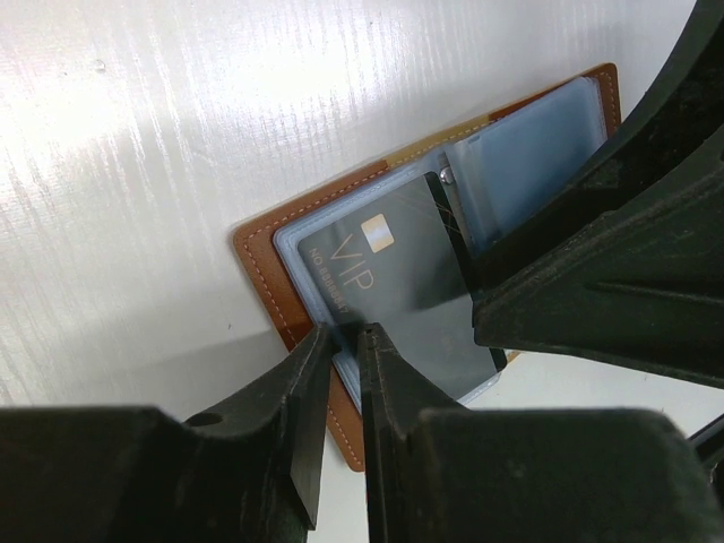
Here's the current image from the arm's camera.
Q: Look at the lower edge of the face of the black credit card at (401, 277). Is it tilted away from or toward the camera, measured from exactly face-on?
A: away
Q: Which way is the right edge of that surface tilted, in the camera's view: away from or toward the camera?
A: away
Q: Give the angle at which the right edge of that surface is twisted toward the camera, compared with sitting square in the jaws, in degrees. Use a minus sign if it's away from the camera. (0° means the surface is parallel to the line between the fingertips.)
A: -22
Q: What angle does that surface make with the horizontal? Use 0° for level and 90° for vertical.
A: 5 deg
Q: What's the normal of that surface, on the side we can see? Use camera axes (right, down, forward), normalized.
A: (0.37, 0.15, -0.92)
